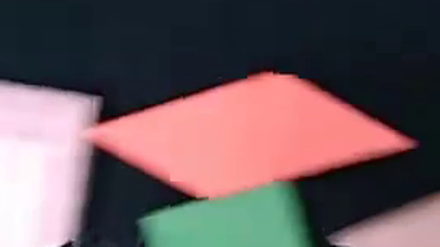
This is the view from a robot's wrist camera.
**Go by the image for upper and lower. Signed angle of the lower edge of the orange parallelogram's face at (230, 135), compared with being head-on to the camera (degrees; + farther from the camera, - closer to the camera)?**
3

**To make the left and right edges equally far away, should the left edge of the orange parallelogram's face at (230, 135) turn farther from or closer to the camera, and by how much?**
Turn it 2 degrees farther from the camera.

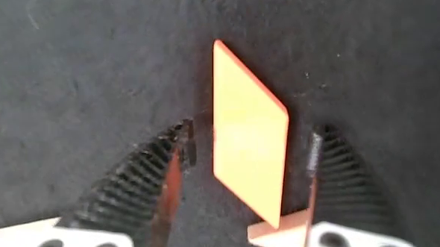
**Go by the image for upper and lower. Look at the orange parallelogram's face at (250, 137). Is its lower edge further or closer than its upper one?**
Further.

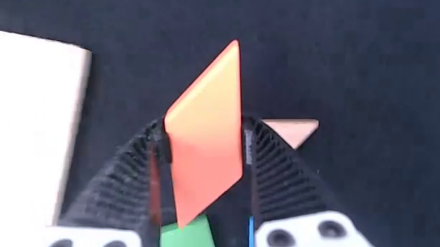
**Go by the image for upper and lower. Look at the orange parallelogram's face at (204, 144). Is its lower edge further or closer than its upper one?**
Further.

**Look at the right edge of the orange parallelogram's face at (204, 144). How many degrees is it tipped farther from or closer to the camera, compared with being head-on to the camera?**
6 degrees closer.

